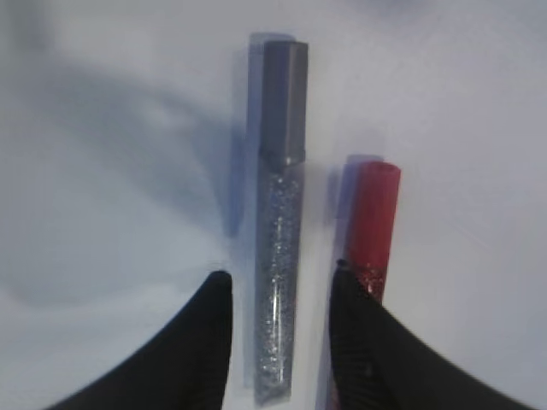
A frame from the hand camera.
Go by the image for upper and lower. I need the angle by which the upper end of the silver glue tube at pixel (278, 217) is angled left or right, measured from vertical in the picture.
3 degrees right

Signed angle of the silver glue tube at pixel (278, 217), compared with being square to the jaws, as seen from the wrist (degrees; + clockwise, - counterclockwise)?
2

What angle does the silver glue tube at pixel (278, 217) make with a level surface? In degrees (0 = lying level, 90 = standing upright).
2 degrees

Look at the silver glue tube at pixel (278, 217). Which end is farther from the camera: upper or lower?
The lower end

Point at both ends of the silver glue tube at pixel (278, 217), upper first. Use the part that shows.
(286, 41) and (270, 405)

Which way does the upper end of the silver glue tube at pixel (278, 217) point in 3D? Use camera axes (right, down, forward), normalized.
x=0.04, y=-0.93, z=-0.38

